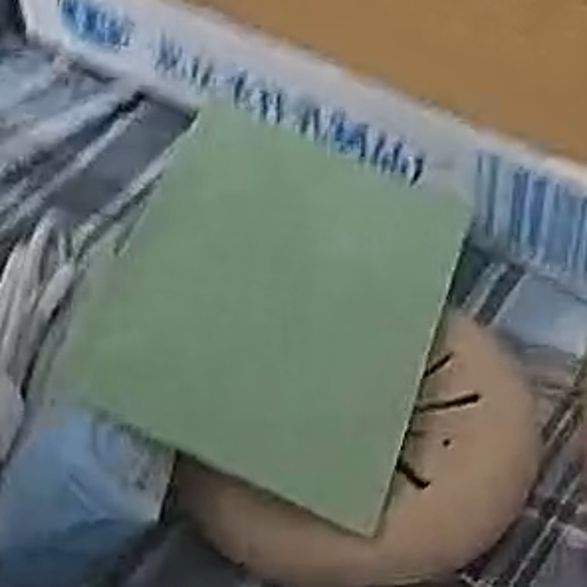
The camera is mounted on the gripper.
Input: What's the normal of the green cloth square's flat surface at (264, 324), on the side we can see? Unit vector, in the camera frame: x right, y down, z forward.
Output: [0.34, -0.55, -0.76]
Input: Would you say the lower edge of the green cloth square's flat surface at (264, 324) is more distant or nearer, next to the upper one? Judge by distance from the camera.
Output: Nearer.
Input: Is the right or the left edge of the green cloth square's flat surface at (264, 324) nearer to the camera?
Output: The left edge.
